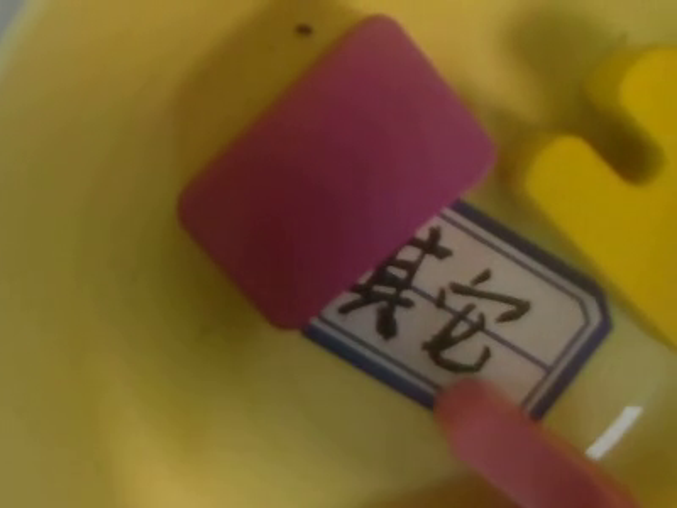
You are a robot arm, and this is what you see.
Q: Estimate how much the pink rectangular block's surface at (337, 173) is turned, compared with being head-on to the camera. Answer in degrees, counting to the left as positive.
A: -6
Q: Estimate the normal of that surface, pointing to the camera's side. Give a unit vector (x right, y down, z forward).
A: (0.10, 0.15, -0.98)
